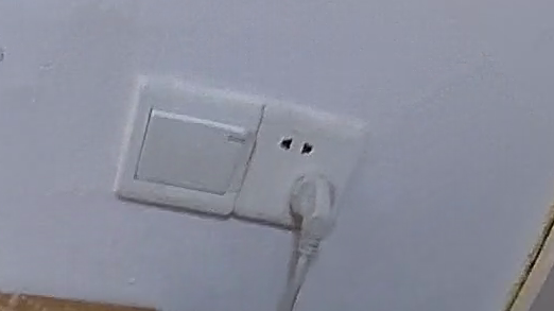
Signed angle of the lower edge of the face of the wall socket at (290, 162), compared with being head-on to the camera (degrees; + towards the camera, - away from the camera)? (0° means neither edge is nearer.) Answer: -30
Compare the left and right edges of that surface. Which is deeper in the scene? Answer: right
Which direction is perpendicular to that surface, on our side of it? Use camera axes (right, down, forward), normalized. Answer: [0.38, 0.45, -0.81]
